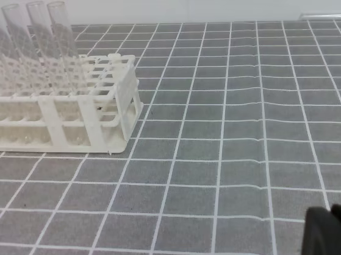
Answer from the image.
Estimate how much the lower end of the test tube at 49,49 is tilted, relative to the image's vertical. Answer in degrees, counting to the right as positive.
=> 17
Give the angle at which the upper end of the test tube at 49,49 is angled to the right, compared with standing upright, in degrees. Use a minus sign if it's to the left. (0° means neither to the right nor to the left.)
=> -1
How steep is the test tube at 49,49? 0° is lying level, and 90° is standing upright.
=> 88°
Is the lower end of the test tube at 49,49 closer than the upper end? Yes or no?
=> no
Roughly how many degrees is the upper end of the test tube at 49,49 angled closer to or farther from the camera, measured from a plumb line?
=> 2° farther
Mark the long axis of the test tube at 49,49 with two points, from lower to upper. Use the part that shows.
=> 63,94 and 34,1
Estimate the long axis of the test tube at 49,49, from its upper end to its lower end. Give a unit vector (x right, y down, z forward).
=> x=0.11, y=0.85, z=0.51
